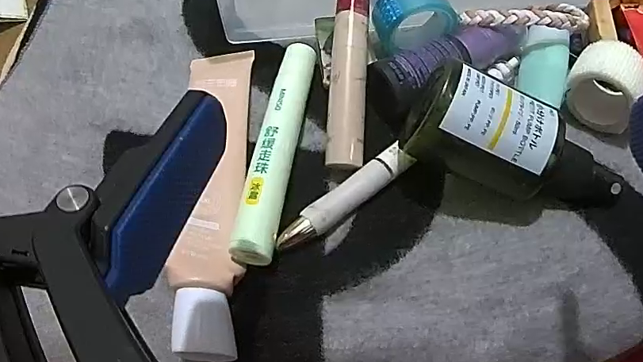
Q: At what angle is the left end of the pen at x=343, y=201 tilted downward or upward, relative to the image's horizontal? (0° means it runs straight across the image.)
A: 37 degrees down
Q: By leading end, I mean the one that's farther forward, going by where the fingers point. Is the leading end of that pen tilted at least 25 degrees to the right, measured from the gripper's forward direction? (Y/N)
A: Y
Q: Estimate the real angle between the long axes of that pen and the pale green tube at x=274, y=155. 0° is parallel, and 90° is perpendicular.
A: 43 degrees
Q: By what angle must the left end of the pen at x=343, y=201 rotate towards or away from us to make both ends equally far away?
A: turn it 14 degrees away from us
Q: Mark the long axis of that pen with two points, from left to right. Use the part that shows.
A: x=277, y=249 and x=407, y=151
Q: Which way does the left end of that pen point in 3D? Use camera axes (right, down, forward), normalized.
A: x=-0.78, y=0.59, z=-0.23
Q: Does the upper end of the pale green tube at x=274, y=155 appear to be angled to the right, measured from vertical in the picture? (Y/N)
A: Y
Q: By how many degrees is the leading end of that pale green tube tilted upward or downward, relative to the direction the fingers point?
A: 17 degrees up
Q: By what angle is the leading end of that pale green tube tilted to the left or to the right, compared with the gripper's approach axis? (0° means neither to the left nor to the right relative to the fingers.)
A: 1 degree right
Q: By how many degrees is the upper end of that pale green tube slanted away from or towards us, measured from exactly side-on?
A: 34 degrees away
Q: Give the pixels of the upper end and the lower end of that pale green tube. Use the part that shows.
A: x=305, y=43 and x=247, y=267
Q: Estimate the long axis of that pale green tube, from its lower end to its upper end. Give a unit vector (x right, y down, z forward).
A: x=0.16, y=-0.85, z=0.51
